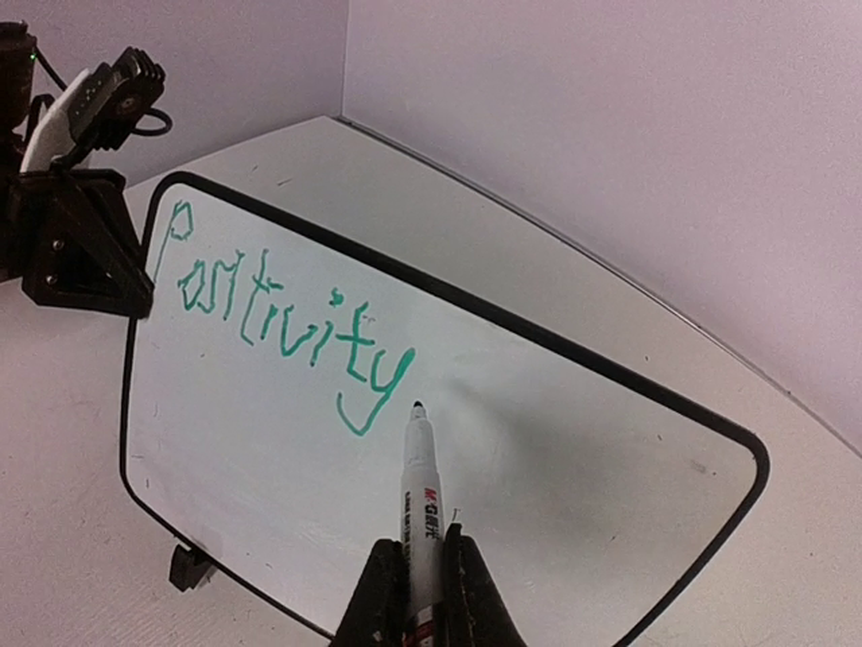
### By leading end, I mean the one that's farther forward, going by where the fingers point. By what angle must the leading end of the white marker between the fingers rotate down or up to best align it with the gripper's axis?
turn it 9 degrees up

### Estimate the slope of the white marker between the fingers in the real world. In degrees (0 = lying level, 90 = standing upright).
29 degrees

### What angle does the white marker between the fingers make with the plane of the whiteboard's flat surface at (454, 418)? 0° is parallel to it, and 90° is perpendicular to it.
71 degrees

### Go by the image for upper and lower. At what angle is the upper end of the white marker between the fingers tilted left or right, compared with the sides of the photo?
2 degrees left

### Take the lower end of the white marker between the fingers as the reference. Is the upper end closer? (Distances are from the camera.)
nope

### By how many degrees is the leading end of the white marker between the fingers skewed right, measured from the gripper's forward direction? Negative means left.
-1

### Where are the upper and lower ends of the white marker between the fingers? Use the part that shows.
(419, 402) and (426, 646)

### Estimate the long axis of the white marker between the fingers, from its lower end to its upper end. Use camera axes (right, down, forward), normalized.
x=-0.04, y=-0.30, z=0.95

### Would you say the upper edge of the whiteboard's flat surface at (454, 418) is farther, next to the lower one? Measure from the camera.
nope

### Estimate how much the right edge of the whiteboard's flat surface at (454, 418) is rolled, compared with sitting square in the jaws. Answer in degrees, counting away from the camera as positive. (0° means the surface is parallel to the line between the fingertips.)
-17

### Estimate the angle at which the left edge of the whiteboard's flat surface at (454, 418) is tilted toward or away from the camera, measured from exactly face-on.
14 degrees away

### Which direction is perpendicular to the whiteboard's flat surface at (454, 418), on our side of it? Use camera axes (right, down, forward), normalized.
x=-0.27, y=0.18, z=-0.95

